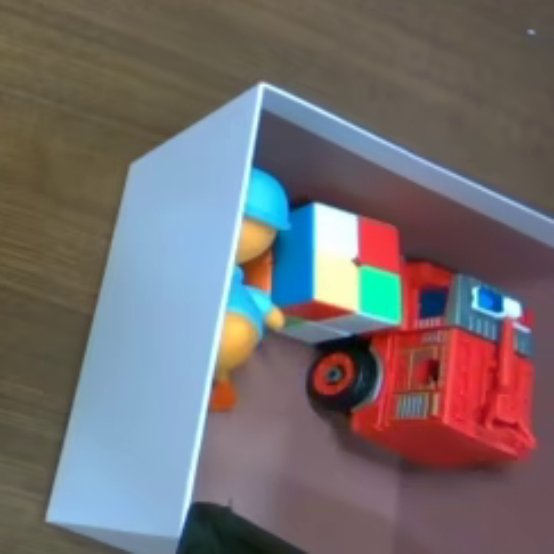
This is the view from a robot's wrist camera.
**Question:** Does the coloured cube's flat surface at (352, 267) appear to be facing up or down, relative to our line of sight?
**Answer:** Up

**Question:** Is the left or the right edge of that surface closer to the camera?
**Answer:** Left

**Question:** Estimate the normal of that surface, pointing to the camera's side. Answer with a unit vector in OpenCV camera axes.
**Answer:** (0.64, -0.24, -0.73)

